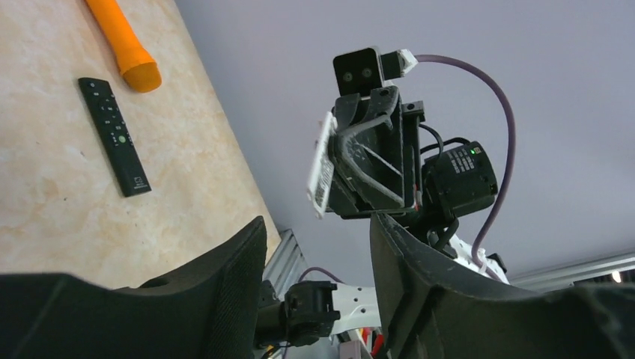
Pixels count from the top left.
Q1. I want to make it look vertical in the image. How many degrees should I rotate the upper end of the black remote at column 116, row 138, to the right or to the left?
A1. turn it right by 21°

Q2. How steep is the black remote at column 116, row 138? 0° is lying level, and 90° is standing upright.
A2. 0°

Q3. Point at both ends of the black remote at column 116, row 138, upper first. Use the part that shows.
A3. column 91, row 76 and column 138, row 195

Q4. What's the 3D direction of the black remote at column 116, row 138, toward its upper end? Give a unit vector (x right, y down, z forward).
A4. x=-0.34, y=-0.94, z=-0.06

